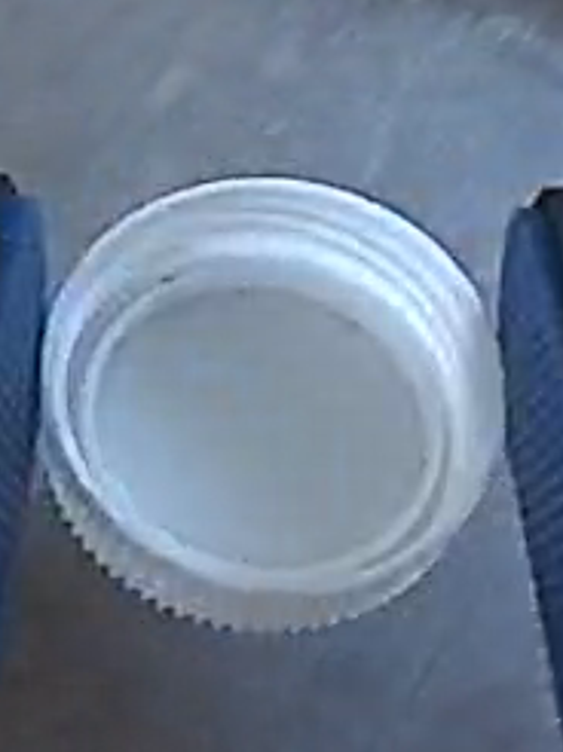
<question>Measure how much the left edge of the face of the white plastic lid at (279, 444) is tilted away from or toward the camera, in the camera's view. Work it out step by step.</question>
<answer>Normal (right, down, forward): x=0.11, y=-0.34, z=-0.93
Result: 7 degrees toward.</answer>
